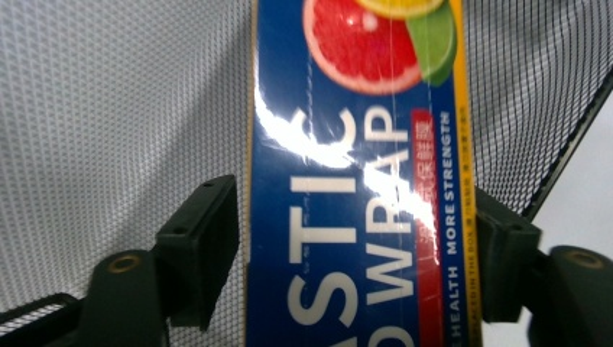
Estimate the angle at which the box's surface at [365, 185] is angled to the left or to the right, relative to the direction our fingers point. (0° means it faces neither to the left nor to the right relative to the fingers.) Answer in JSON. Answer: {"direction": "right", "degrees": 3}
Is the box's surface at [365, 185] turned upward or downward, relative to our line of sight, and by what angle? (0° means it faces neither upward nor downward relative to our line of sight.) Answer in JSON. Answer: {"direction": "up", "degrees": 3}
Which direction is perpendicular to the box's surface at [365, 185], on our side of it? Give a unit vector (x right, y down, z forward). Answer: (0.06, -0.09, -0.99)
